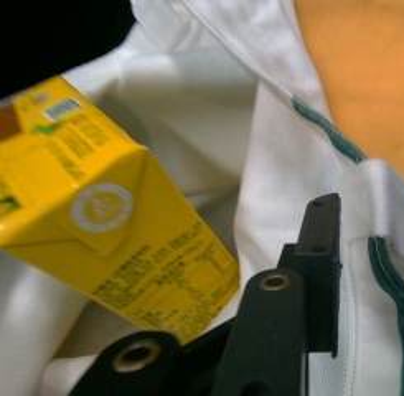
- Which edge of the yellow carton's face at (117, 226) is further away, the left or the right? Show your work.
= Normal (right, down, forward): (0.49, 0.44, -0.76)
Result: the right edge
